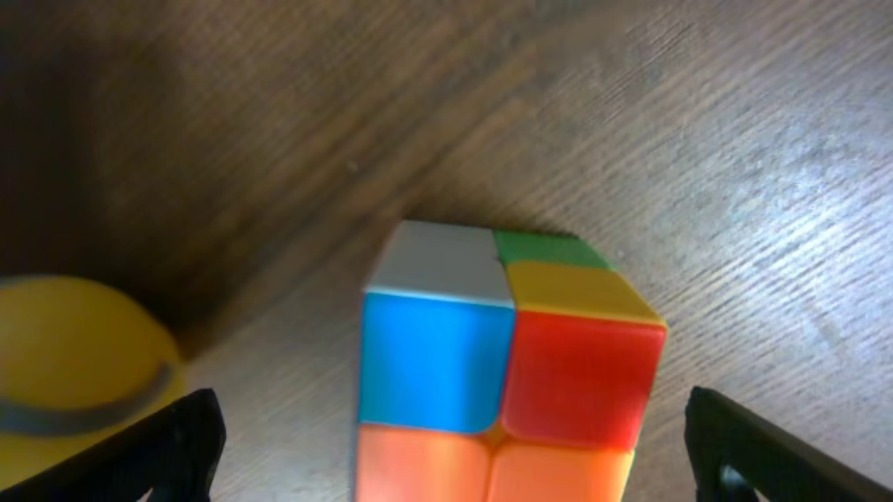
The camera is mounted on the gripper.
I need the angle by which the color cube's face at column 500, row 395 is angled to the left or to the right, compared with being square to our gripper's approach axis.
1 degree left.
